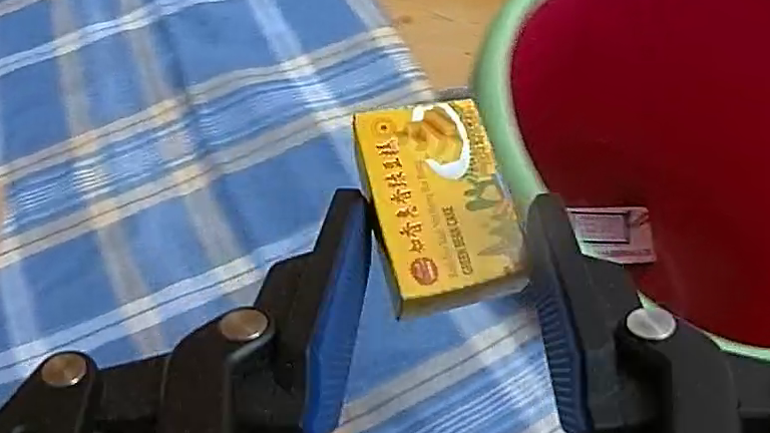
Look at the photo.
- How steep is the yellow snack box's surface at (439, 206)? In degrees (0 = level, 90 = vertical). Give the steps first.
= Normal (right, down, forward): x=0.02, y=-0.36, z=-0.93
Up: x=0.05, y=-0.50, z=-0.87
Result: 9°
